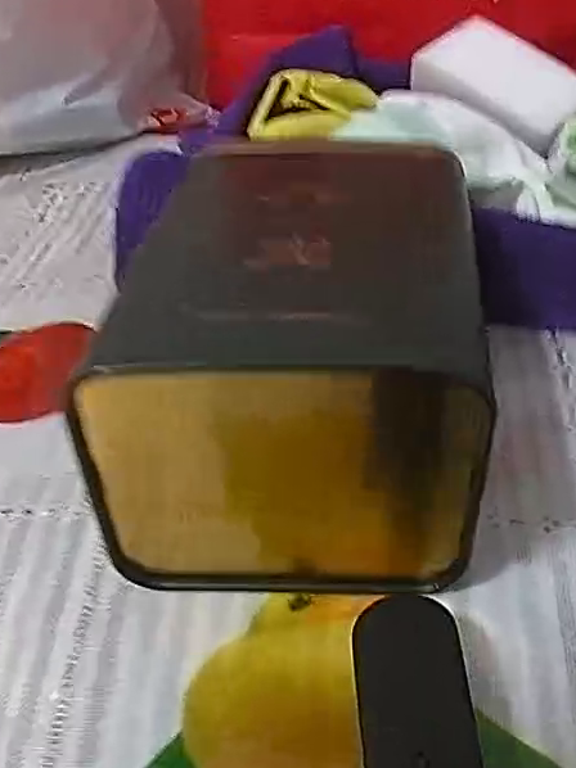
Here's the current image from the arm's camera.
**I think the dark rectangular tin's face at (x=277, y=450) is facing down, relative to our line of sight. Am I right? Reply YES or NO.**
YES

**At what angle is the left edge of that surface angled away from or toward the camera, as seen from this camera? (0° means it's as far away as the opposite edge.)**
8 degrees away

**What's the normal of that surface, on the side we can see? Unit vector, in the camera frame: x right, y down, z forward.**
[-0.11, 0.59, -0.80]

